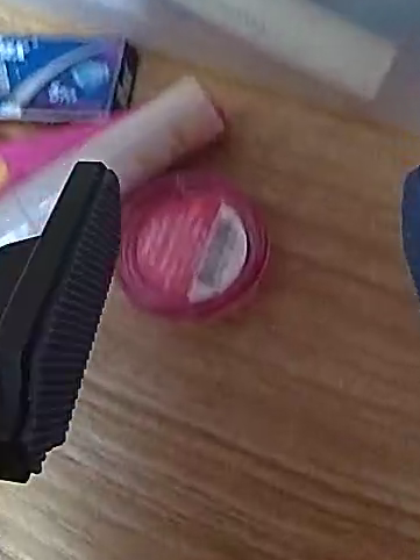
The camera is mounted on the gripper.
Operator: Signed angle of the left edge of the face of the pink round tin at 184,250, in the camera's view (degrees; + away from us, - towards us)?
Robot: 12
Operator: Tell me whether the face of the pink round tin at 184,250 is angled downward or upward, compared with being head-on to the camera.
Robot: up
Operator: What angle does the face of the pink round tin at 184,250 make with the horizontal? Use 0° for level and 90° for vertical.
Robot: 1 deg
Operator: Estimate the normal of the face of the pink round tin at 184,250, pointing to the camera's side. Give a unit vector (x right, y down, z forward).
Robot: (-0.17, -0.29, -0.94)
